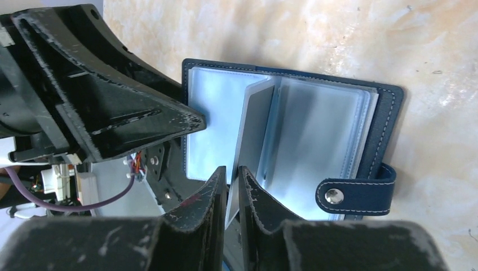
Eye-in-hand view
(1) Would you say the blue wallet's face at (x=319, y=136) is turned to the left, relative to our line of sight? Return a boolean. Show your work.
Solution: Normal (right, down, forward): (-0.70, 0.18, -0.69)
Result: true
